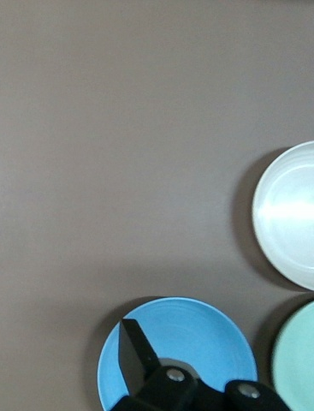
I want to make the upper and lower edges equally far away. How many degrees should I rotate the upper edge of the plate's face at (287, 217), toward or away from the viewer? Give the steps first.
Normal (right, down, forward): x=0.36, y=-0.09, z=-0.93
Result: turn it 4 deg toward the viewer
